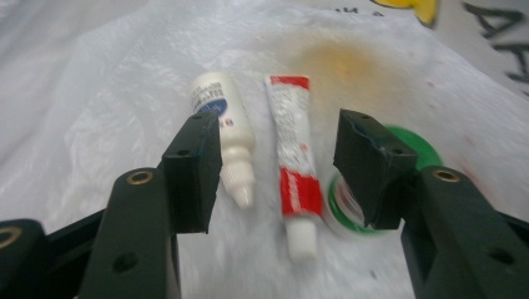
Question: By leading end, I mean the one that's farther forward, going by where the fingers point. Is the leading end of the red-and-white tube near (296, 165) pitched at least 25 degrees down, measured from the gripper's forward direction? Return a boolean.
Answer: False

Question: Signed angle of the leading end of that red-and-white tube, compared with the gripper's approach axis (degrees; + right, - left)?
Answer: -2

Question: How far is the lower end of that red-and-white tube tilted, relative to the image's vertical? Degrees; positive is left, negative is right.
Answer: -6

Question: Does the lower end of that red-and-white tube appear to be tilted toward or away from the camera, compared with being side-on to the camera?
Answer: Toward the camera.

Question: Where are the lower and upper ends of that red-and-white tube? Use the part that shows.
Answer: (306, 260) and (286, 74)

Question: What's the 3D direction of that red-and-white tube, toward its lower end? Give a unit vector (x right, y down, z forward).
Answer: [0.02, 0.81, -0.58]

